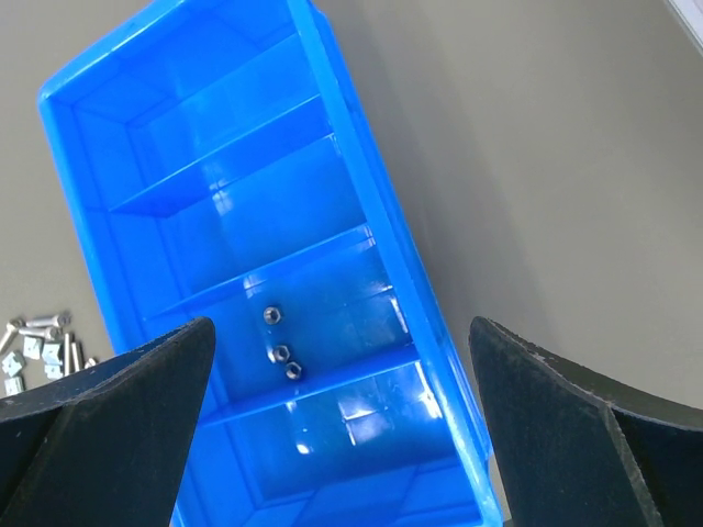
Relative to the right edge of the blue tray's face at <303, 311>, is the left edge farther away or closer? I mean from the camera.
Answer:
Farther away
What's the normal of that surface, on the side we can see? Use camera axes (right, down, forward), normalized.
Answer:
(-0.30, 0.03, -0.95)
